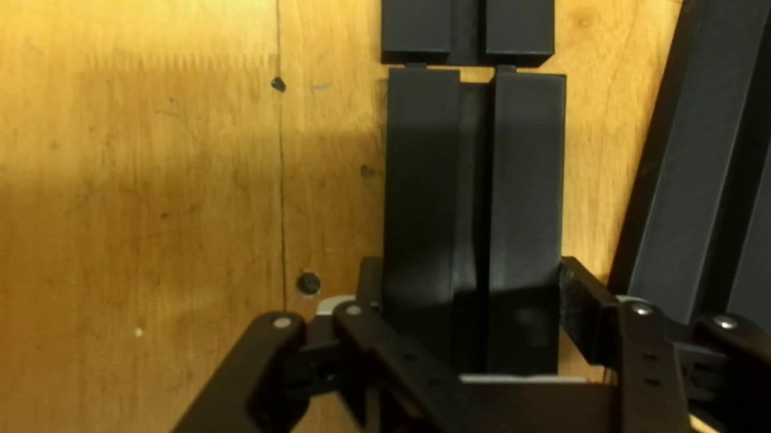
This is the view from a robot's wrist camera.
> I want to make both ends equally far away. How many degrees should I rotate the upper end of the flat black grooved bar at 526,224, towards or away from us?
turn it 3 deg towards us
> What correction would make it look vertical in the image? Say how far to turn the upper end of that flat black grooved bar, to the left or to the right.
turn it 3 deg to the left
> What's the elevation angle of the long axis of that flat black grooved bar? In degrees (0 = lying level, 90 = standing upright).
1 deg
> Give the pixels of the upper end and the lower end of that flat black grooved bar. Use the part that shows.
535,72 and 518,376
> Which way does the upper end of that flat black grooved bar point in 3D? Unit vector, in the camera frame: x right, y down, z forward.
(0.07, -1.00, 0.05)
